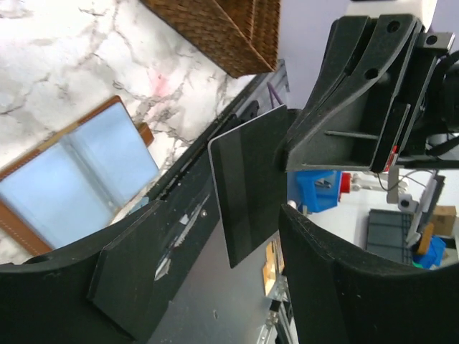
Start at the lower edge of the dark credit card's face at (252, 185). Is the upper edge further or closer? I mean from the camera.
Closer
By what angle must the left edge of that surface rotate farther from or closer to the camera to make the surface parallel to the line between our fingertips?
Turn it farther from the camera by 41 degrees
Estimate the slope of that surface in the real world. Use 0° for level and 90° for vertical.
23 degrees
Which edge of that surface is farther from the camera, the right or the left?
Right
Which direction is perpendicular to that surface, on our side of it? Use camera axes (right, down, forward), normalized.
x=0.65, y=0.30, z=-0.70
